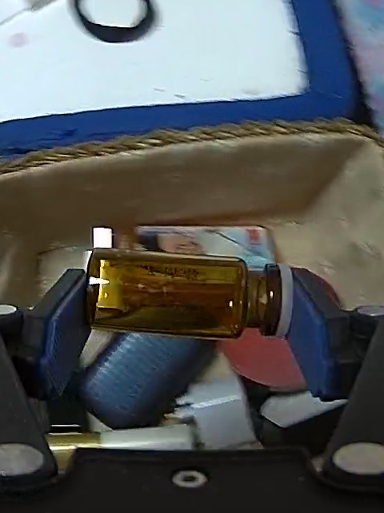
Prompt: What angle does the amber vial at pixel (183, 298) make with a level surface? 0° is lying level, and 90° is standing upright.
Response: 2°

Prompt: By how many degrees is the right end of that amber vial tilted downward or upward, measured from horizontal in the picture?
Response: 3° down

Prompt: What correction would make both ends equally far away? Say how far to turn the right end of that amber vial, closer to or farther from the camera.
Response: turn it 2° closer to the camera

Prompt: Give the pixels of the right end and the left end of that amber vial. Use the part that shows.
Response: (281, 302) and (85, 291)

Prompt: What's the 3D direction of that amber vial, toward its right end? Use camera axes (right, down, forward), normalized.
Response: [1.00, 0.06, 0.04]

